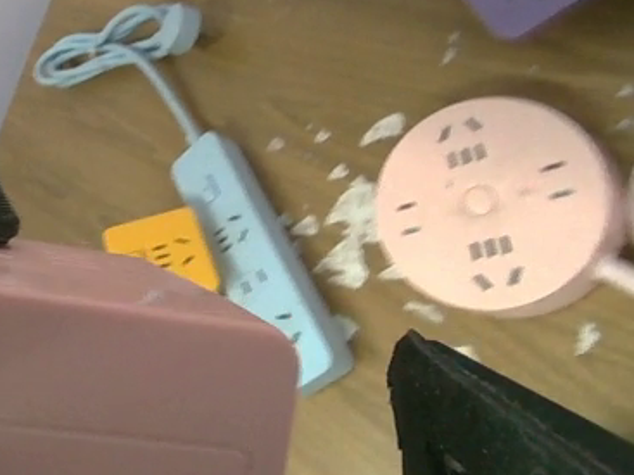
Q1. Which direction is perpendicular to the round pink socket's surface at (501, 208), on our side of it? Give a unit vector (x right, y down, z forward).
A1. [-0.52, -0.15, -0.84]

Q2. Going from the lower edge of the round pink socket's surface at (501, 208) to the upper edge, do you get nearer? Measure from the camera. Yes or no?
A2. no

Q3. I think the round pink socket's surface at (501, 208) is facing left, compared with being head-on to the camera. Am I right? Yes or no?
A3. yes

